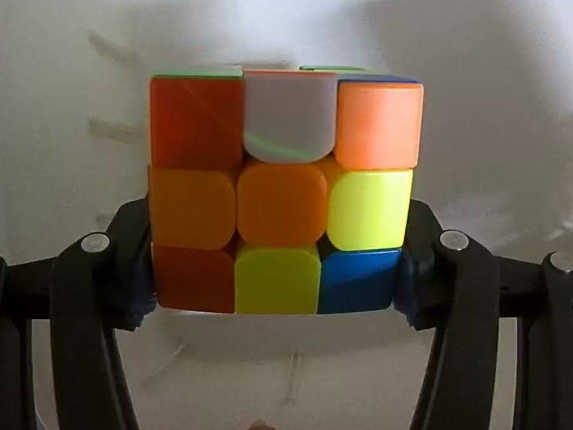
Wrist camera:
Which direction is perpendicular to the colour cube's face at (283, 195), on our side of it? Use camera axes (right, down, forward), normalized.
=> x=0.04, y=0.39, z=-0.92
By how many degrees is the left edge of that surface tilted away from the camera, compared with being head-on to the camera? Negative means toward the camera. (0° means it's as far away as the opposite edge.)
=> -2
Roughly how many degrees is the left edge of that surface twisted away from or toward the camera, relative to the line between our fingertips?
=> 1° away
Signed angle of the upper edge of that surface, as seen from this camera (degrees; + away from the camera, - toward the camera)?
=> -20
